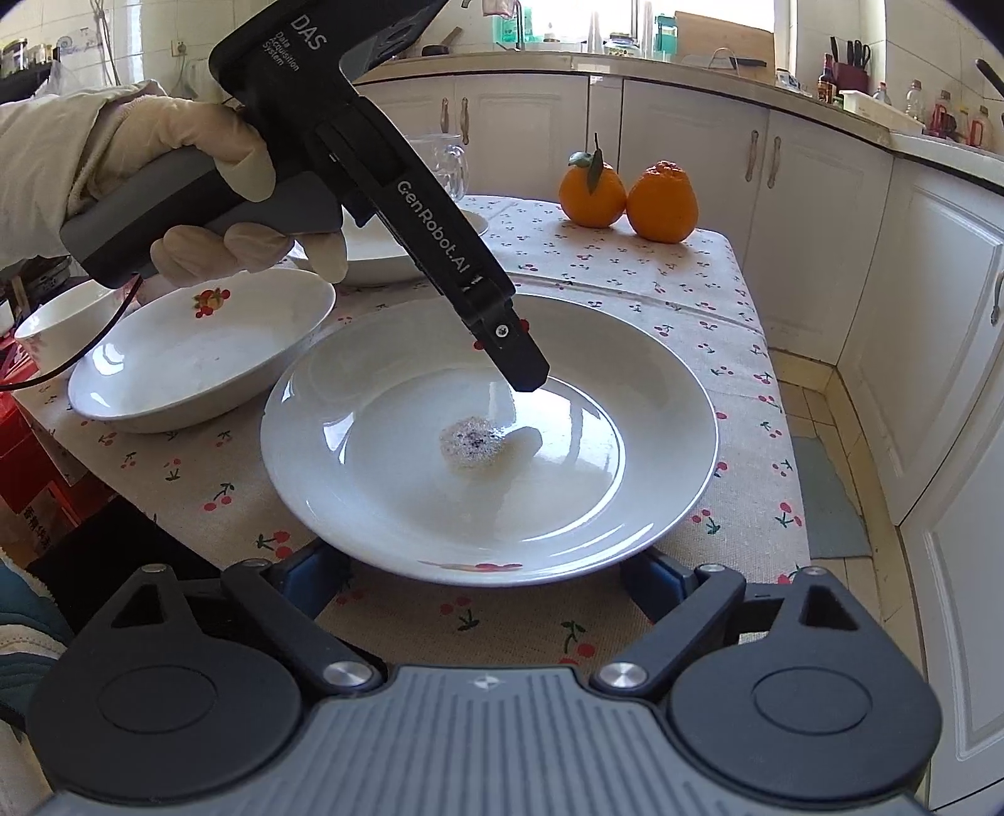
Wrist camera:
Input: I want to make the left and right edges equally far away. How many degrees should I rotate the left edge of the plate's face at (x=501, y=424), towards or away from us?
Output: Turn it 3 degrees away from us.
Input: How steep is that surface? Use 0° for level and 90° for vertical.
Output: 2 degrees.
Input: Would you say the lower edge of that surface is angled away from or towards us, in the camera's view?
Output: Towards us.
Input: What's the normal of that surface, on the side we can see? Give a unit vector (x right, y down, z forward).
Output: [0.03, -0.77, -0.63]
